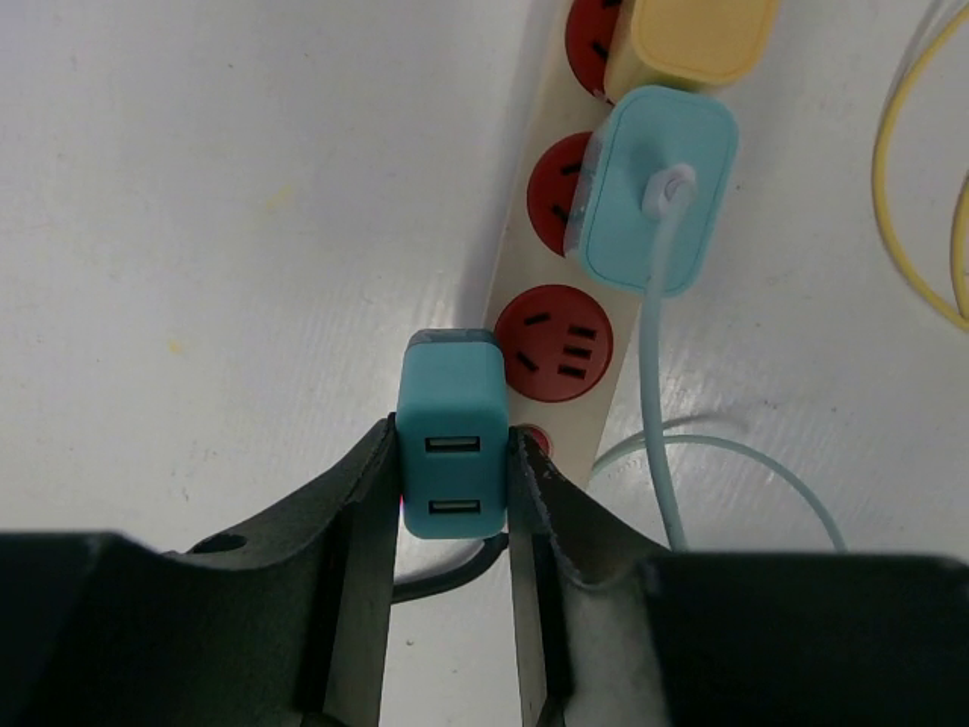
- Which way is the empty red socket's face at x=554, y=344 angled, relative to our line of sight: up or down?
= down
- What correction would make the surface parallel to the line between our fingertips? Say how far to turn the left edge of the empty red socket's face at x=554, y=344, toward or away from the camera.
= turn it toward the camera by 4 degrees
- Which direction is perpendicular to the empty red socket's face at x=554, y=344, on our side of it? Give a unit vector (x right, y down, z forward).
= [-0.07, 0.20, -0.98]
